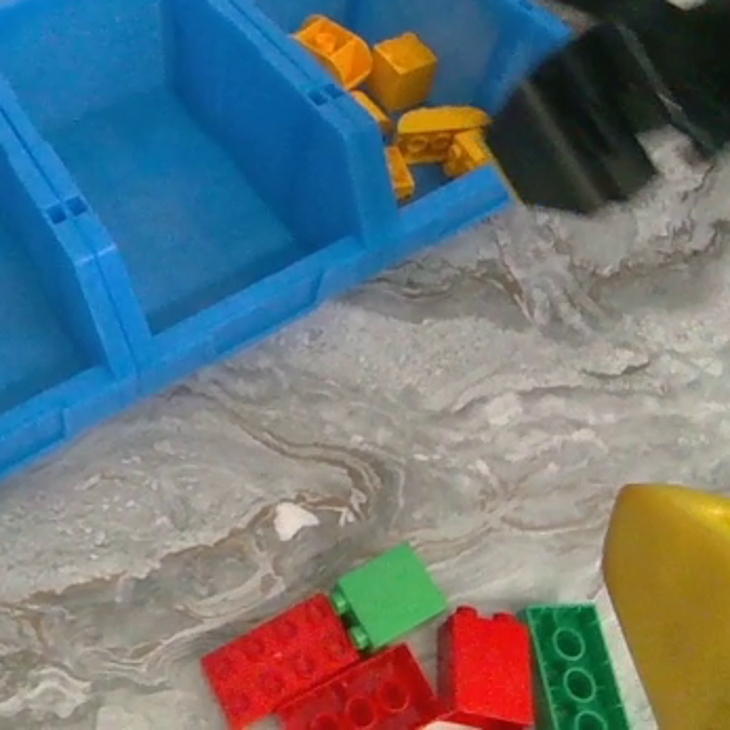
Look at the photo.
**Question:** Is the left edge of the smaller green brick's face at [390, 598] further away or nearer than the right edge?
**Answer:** nearer

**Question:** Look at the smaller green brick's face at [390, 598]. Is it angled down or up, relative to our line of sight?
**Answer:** up

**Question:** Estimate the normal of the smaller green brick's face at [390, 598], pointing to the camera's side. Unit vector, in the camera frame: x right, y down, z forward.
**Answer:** [0.15, -0.44, -0.88]

